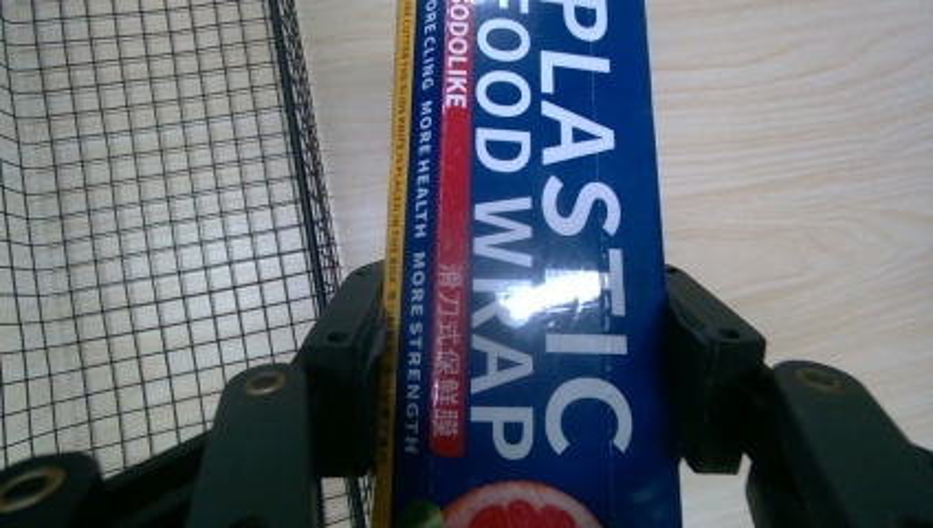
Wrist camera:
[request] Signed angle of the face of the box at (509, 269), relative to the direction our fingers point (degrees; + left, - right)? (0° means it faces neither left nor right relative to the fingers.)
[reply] -6
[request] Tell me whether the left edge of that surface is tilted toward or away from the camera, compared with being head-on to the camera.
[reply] Toward the camera
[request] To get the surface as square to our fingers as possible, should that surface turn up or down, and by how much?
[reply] Turn it down by 30 degrees
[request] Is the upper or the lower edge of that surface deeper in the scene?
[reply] The upper edge
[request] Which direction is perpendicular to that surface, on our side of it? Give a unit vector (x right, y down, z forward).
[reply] [0.10, -0.21, -0.97]
